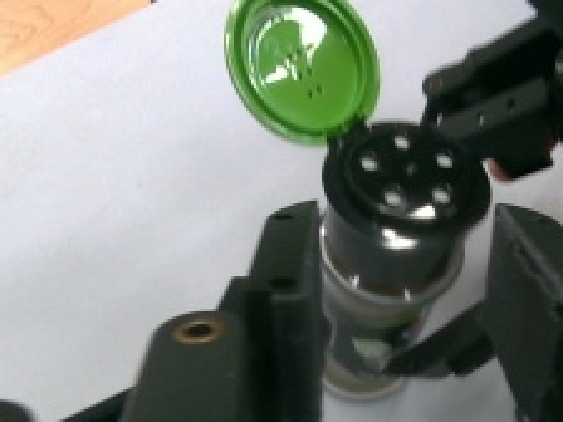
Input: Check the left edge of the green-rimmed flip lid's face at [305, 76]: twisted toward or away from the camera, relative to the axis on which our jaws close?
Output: toward
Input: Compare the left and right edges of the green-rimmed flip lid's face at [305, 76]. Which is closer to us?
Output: left
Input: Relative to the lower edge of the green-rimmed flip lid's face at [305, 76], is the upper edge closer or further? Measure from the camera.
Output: further
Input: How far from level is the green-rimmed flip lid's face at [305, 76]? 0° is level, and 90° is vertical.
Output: 31°
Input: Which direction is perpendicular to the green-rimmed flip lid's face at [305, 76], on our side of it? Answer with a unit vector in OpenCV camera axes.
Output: [0.21, -0.19, -0.96]
